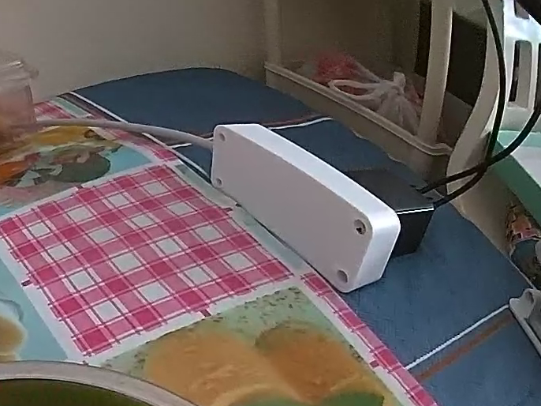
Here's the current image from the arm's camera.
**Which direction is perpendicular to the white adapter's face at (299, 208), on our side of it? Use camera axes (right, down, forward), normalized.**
[-0.69, 0.16, -0.71]

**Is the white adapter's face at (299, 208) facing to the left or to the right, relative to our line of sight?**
Left.

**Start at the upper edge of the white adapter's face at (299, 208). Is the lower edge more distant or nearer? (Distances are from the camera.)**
More distant.

